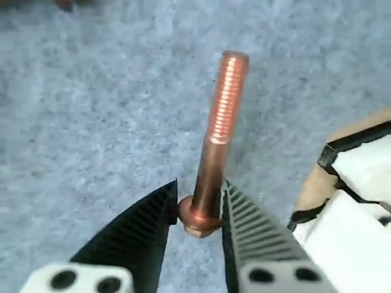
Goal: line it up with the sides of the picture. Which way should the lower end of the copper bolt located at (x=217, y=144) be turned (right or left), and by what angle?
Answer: Turn it 13° right
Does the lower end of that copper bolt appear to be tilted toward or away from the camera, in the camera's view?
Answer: Away
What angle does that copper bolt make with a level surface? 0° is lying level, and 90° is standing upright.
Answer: 7°
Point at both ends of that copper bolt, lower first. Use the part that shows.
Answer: (x=196, y=236) and (x=238, y=52)
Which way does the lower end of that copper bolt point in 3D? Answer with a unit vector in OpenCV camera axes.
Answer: (-0.18, 0.91, 0.37)
